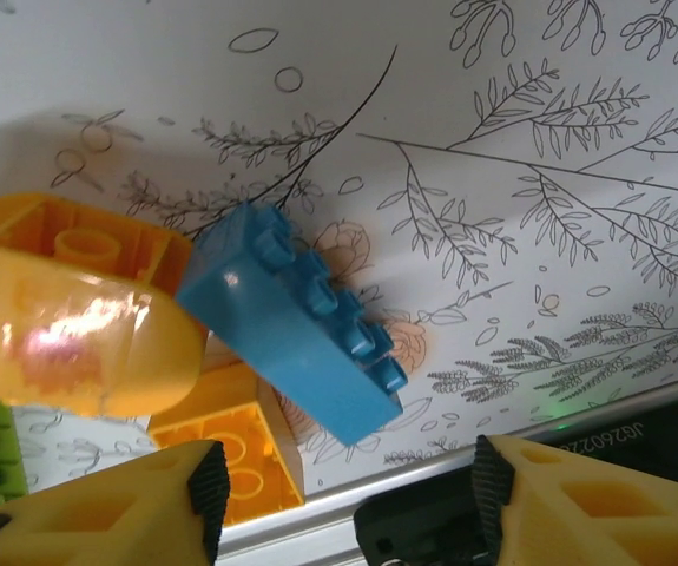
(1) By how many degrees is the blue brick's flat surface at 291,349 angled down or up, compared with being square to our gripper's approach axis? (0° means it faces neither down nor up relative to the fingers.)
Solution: 2° down
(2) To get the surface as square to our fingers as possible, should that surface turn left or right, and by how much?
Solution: turn it 8° left
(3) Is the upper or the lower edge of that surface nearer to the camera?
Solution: upper
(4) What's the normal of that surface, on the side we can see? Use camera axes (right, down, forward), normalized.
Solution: x=0.14, y=0.45, z=-0.88
